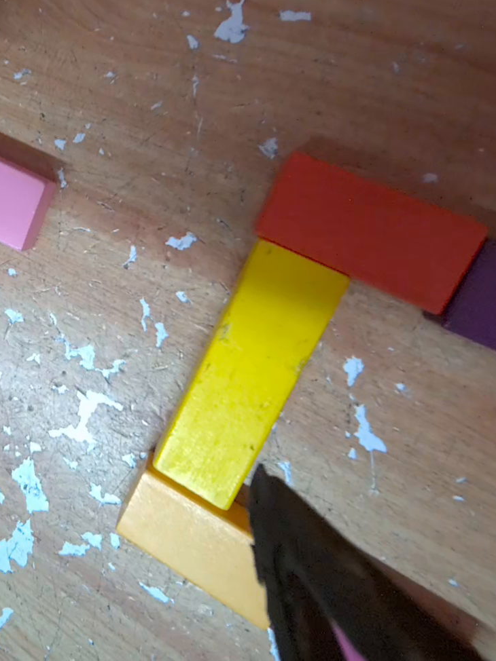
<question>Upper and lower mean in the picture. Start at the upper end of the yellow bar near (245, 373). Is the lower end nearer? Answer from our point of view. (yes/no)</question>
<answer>No</answer>
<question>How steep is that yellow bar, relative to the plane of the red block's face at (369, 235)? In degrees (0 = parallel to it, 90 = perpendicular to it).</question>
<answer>0°</answer>
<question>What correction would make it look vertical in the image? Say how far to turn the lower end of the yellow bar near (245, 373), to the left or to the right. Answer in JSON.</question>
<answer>{"turn": "right", "degrees": 24}</answer>
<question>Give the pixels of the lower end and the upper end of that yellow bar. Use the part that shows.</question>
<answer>(191, 494) and (297, 253)</answer>
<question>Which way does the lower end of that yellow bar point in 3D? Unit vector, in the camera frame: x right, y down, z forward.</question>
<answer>[-0.41, 0.90, 0.17]</answer>
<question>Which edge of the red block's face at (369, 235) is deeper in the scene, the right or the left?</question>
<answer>Right</answer>
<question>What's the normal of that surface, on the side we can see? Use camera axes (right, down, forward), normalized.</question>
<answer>[0.09, 0.23, -0.97]</answer>
